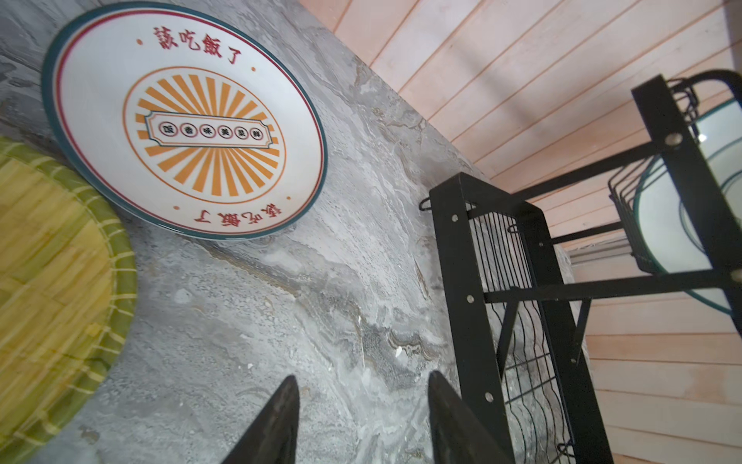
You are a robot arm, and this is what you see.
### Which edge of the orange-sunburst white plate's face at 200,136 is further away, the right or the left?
right

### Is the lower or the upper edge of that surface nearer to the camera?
lower

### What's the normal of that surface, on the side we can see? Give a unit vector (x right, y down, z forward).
[0.61, -0.29, -0.74]

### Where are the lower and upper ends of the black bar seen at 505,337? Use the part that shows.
497,377 and 512,299

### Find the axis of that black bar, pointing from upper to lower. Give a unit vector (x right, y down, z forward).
[-0.19, 0.98, 0.00]

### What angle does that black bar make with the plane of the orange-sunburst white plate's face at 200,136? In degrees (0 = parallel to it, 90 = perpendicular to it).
23°

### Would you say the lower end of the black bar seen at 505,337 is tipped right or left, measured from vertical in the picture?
left

